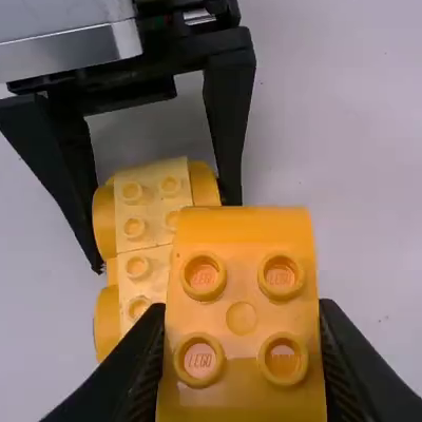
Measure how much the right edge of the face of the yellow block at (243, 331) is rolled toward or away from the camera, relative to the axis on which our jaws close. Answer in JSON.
{"direction": "away", "degrees": 1}
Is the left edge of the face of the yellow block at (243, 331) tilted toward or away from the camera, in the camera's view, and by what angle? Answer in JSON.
{"direction": "none", "degrees": 0}
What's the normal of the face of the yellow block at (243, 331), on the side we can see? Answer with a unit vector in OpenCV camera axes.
[-0.07, -0.39, -0.92]
